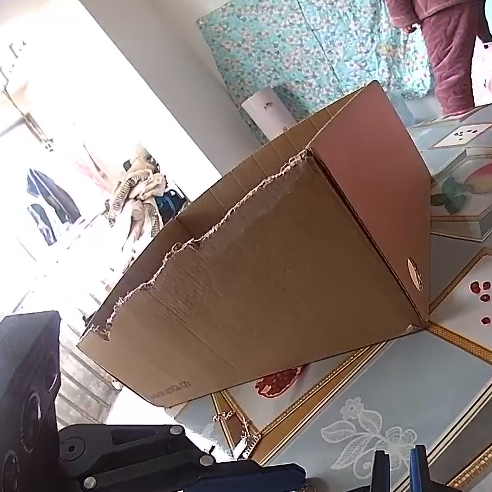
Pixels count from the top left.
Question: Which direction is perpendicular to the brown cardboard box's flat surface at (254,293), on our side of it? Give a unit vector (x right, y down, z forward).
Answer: [-0.34, 0.58, -0.74]

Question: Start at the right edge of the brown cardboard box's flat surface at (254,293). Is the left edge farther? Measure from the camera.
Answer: yes

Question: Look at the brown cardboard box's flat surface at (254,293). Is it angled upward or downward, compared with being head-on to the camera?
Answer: downward

